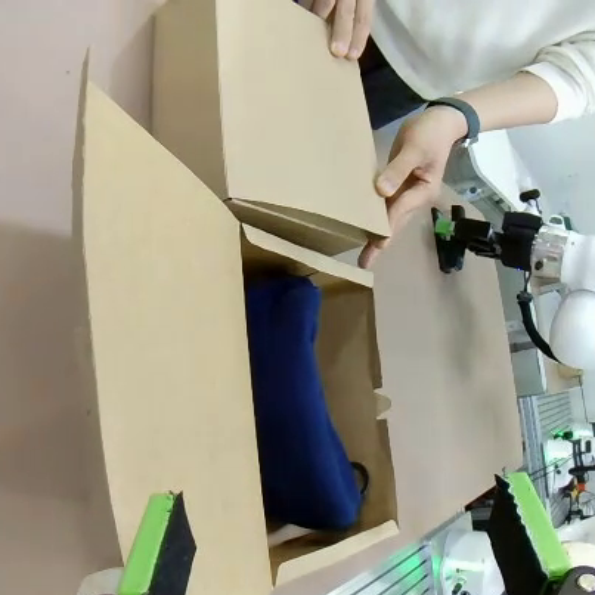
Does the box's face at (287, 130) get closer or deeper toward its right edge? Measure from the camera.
deeper
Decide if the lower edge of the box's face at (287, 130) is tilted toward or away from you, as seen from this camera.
toward me
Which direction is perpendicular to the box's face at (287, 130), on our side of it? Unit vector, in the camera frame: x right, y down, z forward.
(0.77, -0.22, -0.60)
